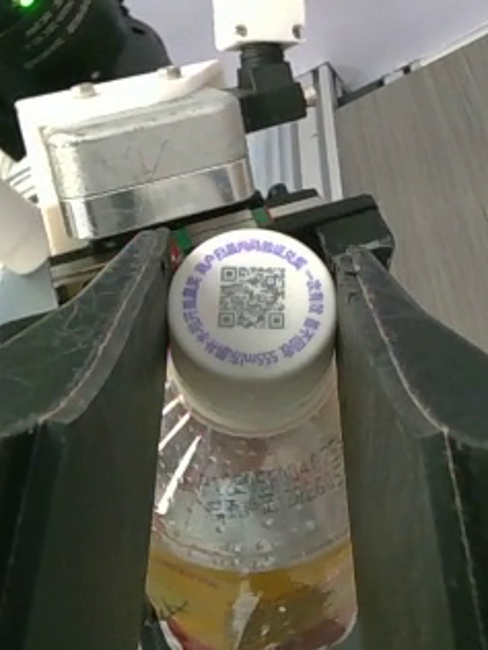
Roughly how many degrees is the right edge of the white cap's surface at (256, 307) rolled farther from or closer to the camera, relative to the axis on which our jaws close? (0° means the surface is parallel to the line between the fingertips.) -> Closer to the camera by 1 degree.
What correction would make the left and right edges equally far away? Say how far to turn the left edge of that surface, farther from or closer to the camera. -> Turn it closer to the camera by 1 degree.
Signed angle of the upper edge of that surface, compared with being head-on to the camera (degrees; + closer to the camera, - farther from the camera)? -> -22
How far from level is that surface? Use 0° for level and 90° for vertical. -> 36 degrees.
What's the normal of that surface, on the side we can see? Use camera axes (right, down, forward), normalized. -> [-0.03, -0.35, -0.94]
